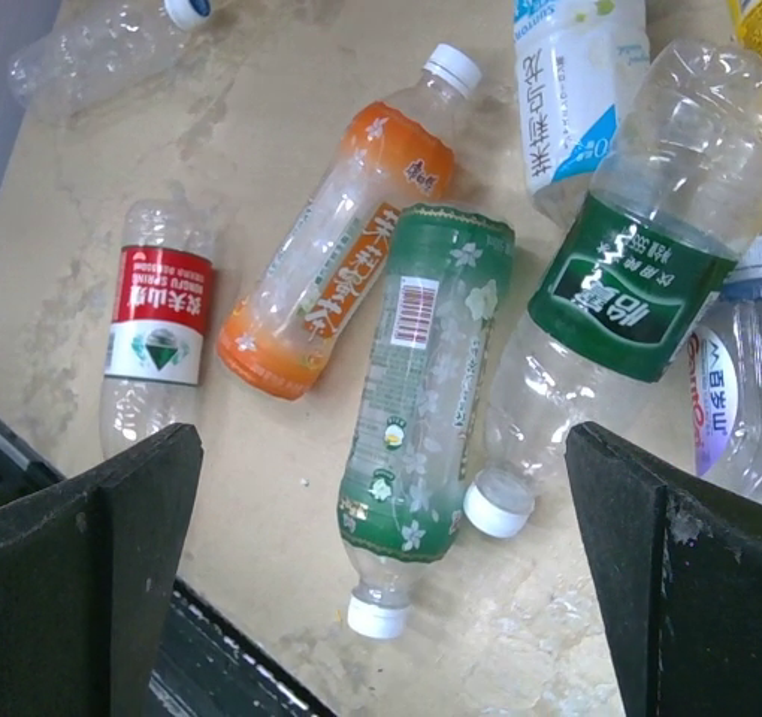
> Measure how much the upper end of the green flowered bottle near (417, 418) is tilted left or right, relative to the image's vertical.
right by 12 degrees
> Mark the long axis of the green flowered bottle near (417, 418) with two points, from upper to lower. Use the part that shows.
(463, 207) and (369, 636)
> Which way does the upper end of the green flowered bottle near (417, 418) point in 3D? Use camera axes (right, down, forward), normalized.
x=0.21, y=-0.98, z=0.02
